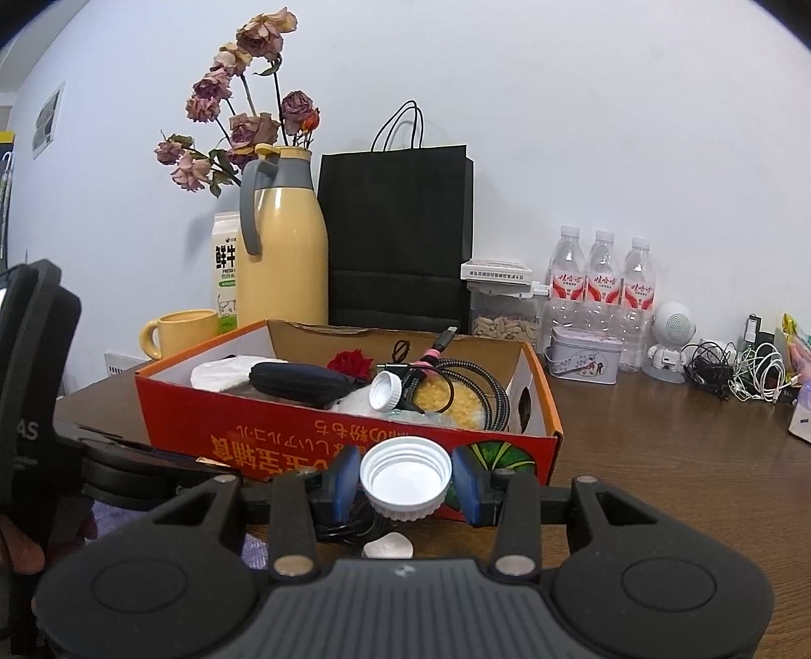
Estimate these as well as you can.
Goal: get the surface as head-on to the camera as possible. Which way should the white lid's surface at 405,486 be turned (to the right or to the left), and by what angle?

turn it to the right by 1°

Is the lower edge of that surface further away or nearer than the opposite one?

nearer

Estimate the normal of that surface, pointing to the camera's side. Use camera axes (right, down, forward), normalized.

[-0.02, -0.89, -0.46]

